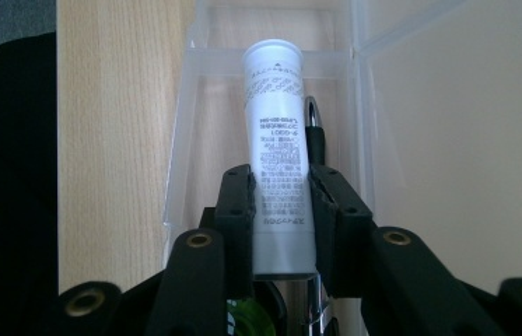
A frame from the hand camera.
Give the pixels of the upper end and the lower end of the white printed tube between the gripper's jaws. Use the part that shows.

(272, 39) and (286, 278)

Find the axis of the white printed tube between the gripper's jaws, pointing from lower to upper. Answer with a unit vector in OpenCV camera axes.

[-0.05, -0.99, 0.16]

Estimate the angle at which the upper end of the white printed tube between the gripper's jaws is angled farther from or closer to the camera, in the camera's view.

Farther by 12°.

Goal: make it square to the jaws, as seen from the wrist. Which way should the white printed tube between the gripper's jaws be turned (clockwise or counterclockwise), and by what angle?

Turn it CW by 3°.

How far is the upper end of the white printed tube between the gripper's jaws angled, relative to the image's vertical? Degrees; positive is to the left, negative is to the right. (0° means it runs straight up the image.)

3

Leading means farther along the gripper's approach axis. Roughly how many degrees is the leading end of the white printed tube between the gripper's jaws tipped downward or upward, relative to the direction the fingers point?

Up by 63°.

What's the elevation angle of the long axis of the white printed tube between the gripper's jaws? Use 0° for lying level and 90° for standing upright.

6°.

